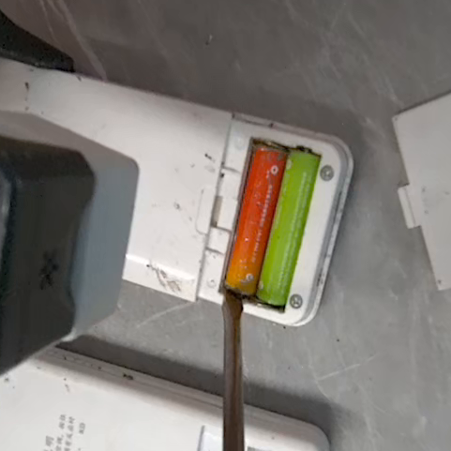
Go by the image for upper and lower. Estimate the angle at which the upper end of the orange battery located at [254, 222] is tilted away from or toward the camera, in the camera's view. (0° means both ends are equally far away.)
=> 2 deg toward
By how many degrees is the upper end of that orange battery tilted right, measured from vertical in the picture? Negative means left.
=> 12
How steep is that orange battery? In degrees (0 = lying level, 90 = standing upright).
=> 0 deg
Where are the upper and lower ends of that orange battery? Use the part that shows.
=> [271, 144] and [237, 297]
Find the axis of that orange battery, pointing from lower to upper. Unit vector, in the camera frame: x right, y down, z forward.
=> [0.23, -0.97, -0.05]
